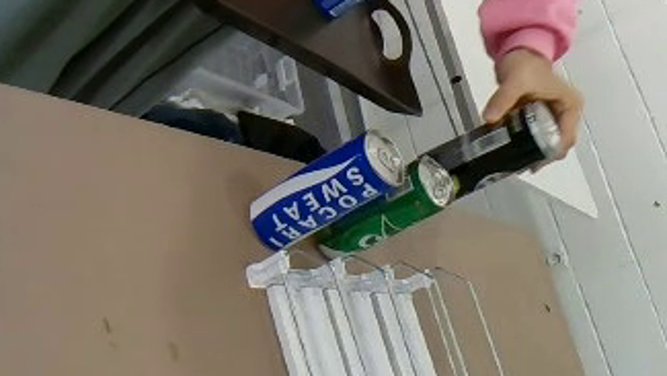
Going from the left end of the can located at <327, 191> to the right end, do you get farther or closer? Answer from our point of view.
closer

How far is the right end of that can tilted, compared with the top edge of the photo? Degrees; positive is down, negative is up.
-29

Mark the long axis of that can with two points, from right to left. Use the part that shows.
<400, 152> and <256, 232>

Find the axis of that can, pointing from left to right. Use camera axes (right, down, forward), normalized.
x=0.78, y=-0.42, z=-0.47

